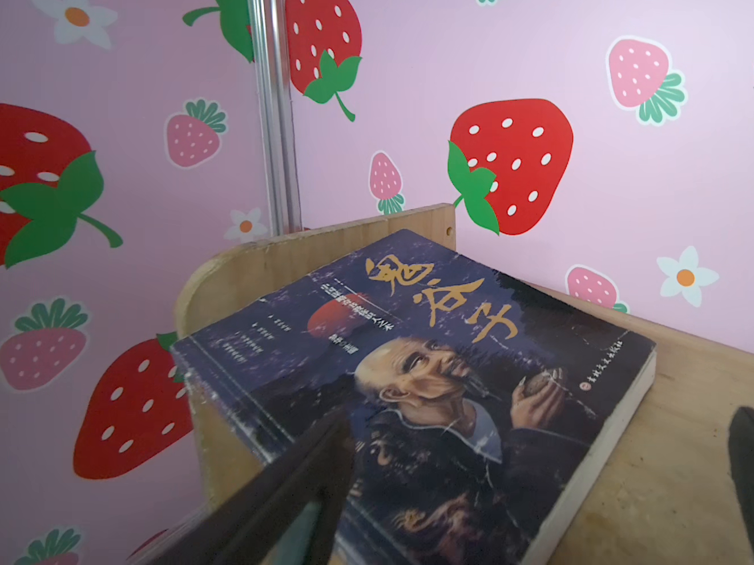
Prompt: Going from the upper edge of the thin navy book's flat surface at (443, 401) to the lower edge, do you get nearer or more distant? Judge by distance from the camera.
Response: nearer

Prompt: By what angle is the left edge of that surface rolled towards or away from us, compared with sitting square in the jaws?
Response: towards us by 3 degrees

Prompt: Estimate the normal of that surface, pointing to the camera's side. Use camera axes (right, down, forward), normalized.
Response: x=-0.12, y=-0.86, z=-0.49

